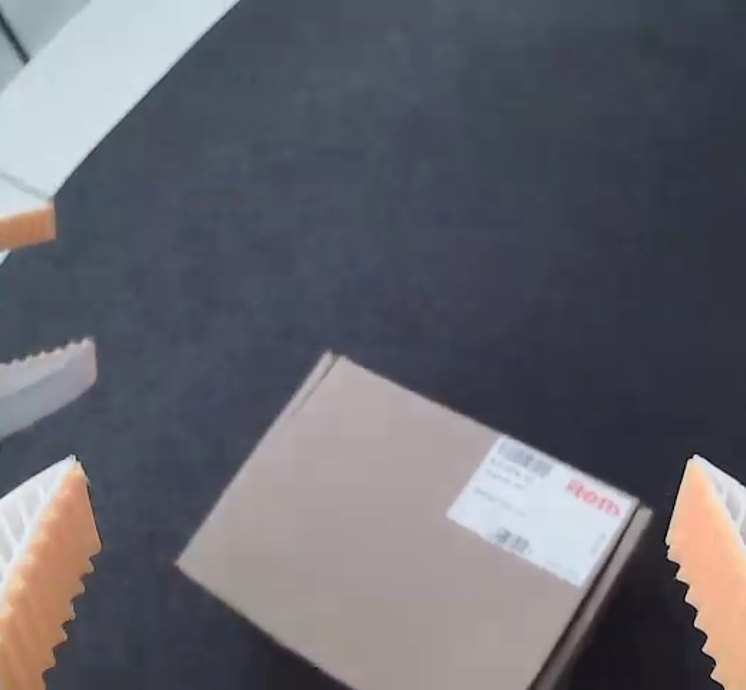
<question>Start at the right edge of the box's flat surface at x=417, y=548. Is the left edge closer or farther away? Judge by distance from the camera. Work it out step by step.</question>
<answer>Normal (right, down, forward): (-0.23, -0.52, -0.83)
Result: Farther away</answer>
